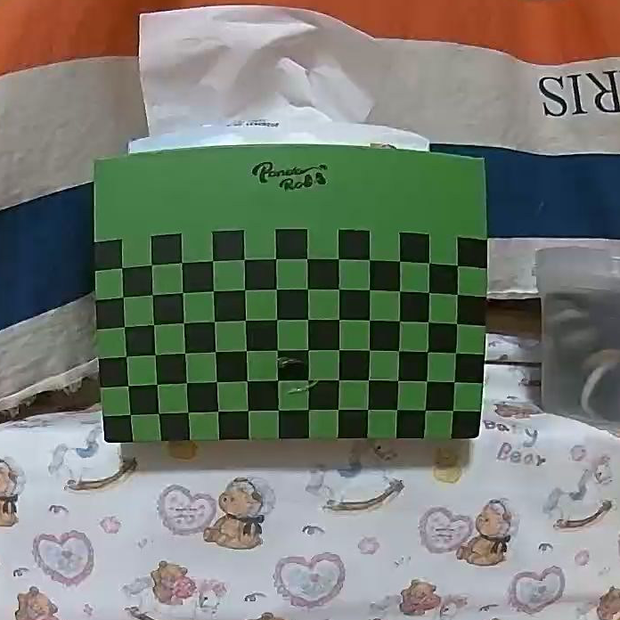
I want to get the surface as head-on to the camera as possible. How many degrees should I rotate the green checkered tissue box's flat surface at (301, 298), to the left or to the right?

Turn it 3 degrees to the left

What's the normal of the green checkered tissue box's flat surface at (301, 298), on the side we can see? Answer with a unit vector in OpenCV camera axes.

[0.07, 0.01, -1.00]

